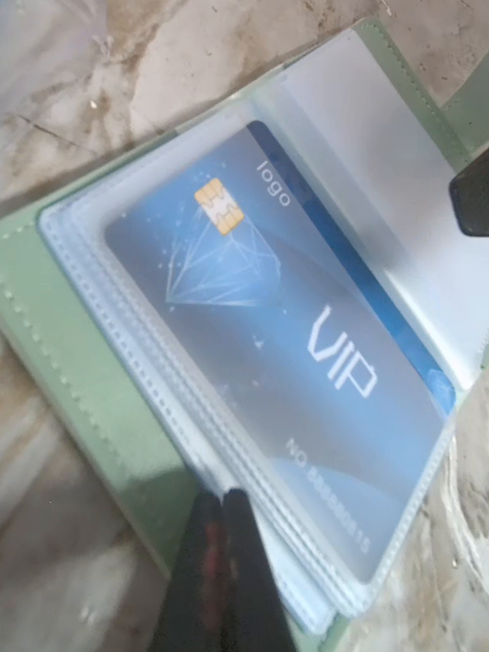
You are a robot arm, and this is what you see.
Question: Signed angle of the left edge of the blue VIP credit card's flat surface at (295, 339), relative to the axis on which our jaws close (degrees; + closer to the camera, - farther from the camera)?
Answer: 27

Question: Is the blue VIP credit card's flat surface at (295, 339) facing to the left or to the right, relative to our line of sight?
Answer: right

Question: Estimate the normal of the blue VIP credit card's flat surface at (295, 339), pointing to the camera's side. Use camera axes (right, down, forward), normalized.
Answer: (0.51, -0.19, -0.84)

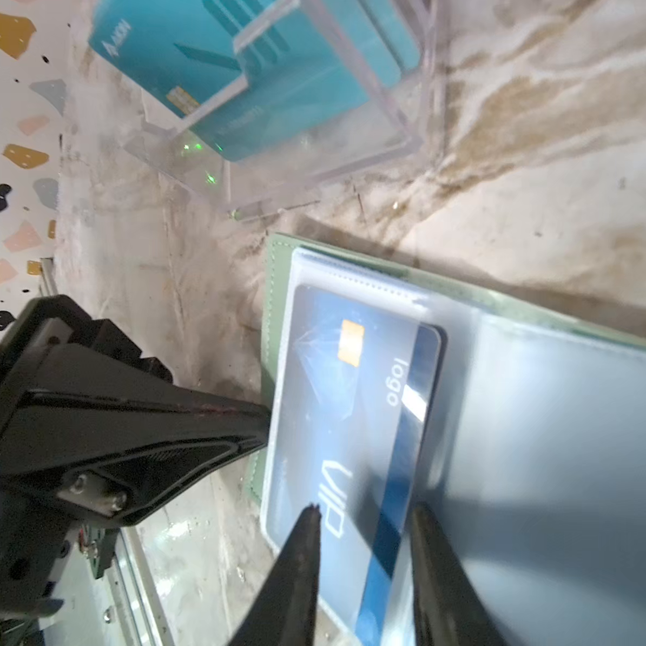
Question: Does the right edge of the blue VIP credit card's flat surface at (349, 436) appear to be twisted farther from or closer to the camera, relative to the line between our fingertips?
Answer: closer

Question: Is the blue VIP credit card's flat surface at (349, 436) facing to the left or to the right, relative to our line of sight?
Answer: left

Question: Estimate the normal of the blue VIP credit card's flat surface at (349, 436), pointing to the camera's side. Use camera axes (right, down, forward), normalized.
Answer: (-0.75, 0.03, -0.66)

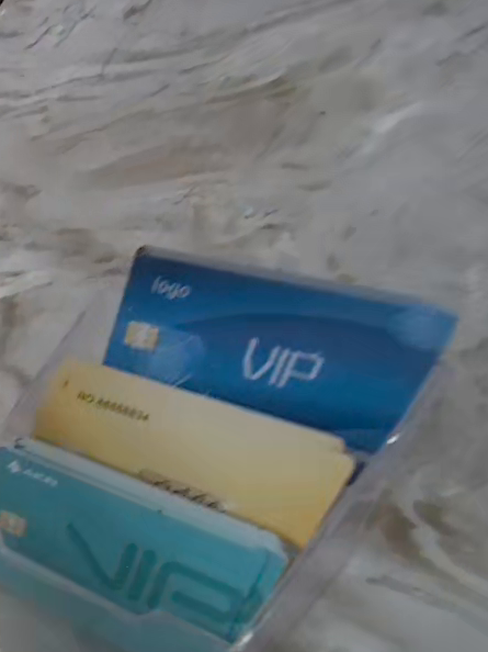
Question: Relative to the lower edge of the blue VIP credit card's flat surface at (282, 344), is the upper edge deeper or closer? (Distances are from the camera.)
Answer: closer

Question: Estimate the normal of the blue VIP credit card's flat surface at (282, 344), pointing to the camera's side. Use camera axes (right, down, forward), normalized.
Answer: (-0.34, 0.25, -0.91)

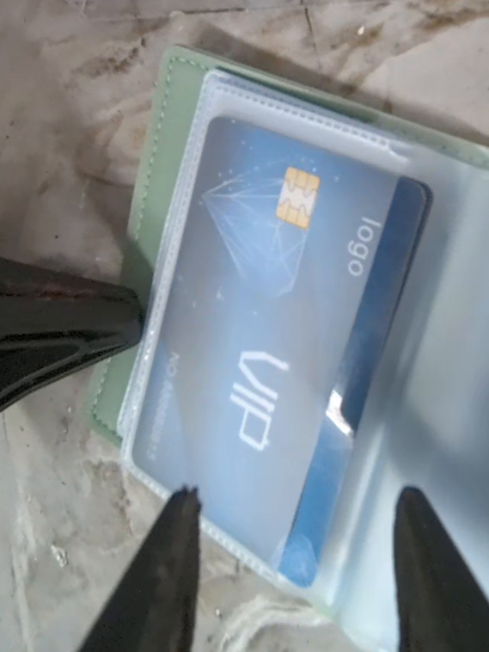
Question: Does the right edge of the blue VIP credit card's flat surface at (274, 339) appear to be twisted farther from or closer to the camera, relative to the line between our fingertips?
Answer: closer

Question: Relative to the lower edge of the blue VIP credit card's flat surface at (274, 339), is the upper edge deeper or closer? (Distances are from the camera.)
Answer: closer

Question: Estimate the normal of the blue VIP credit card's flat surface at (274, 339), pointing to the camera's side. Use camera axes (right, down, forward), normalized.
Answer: (-0.55, 0.17, -0.82)

